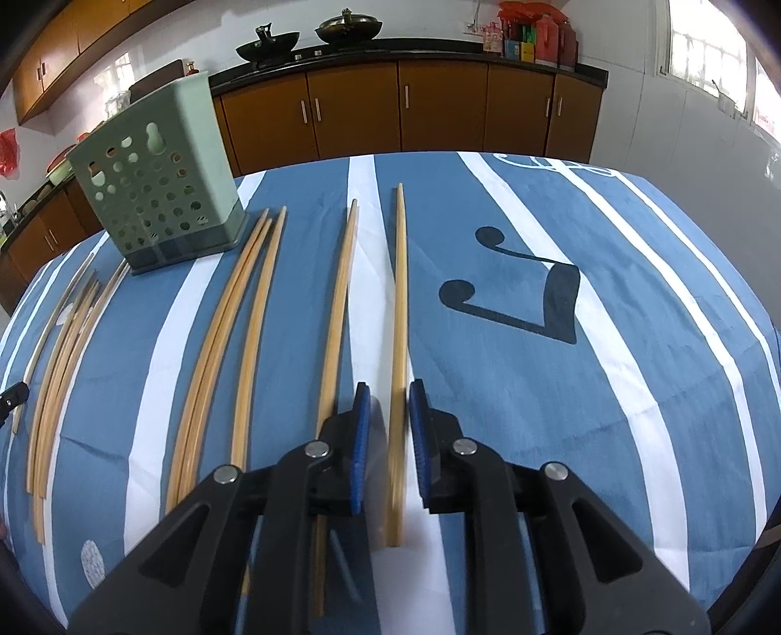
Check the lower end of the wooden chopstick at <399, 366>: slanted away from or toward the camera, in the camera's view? toward the camera
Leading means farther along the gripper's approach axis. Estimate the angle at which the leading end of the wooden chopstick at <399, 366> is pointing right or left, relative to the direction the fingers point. right by 3 degrees
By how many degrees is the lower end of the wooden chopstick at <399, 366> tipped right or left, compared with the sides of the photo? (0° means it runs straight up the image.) left by 1 degree
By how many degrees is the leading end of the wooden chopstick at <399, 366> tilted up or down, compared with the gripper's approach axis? up by 36 degrees
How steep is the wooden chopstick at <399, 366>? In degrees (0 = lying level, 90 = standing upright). 0 degrees
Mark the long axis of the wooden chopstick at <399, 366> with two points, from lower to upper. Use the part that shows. <394, 546> and <402, 183>
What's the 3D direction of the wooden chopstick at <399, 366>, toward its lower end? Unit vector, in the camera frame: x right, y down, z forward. (-0.03, 0.77, -0.64)
